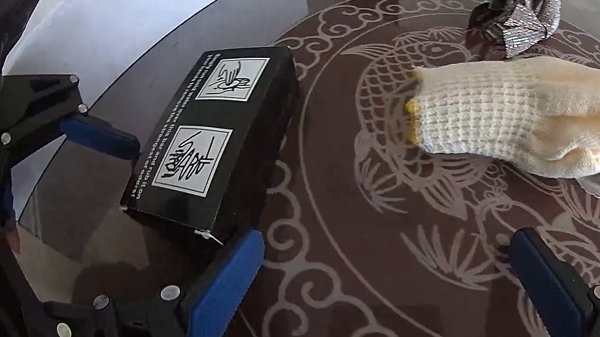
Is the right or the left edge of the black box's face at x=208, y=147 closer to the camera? Right
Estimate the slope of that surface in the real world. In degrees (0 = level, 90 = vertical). 2 deg
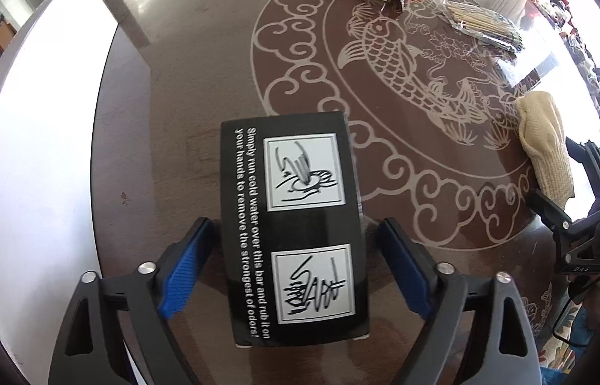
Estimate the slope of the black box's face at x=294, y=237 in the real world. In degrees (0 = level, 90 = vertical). 1 deg
